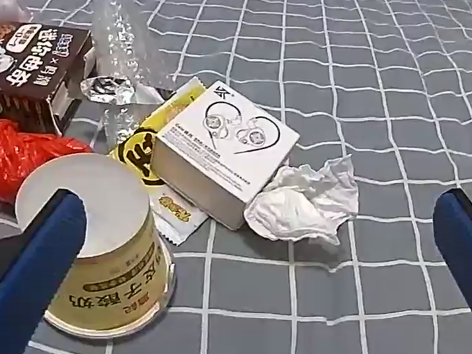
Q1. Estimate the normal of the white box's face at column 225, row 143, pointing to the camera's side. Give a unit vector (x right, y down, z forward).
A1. [0.25, -0.52, -0.82]

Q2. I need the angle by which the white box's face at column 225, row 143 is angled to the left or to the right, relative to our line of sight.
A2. 16° right.

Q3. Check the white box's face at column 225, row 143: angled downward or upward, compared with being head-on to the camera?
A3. Up.

